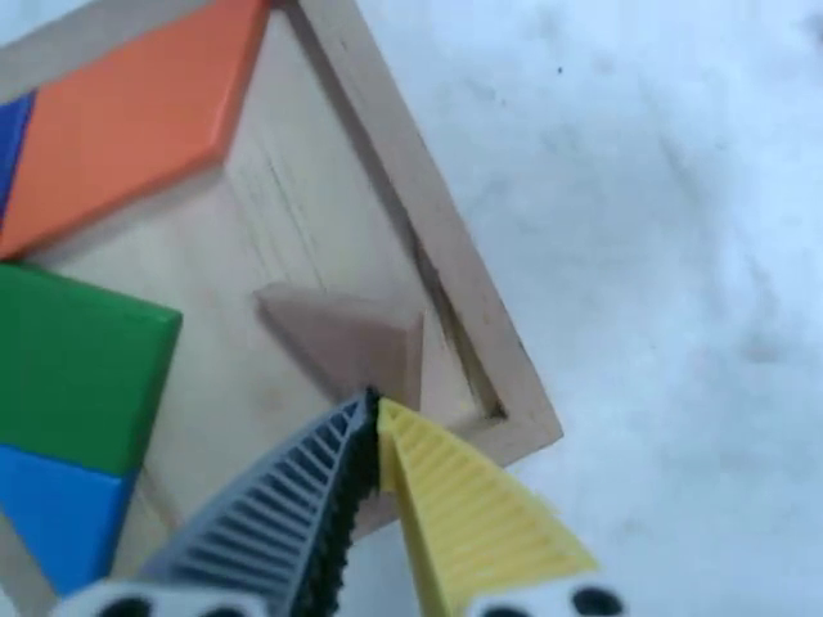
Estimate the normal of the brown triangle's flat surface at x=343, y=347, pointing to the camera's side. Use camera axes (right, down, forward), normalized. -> x=-0.21, y=0.29, z=-0.93
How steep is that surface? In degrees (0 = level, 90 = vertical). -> 18°
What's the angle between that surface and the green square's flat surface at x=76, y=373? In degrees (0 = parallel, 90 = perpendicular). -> 18°
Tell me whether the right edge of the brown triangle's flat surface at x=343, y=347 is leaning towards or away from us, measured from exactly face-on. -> Towards
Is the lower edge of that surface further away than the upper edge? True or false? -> True
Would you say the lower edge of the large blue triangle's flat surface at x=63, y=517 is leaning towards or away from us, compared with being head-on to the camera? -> Away
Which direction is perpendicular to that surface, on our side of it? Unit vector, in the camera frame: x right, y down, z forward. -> x=0.03, y=0.15, z=-0.99
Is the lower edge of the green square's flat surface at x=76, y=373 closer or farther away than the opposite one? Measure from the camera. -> Farther away
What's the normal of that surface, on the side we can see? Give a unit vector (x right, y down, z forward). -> x=0.06, y=0.12, z=-0.99
